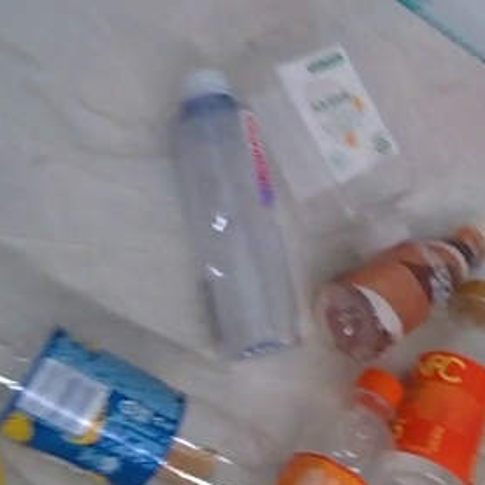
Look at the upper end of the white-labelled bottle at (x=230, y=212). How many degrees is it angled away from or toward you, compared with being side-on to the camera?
9 degrees away.
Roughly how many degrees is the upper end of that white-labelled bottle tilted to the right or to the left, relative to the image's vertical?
11 degrees left.
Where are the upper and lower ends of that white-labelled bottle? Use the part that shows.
(x=203, y=68) and (x=257, y=355)
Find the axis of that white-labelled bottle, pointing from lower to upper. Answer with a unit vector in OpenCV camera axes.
x=-0.19, y=-0.98, z=0.10
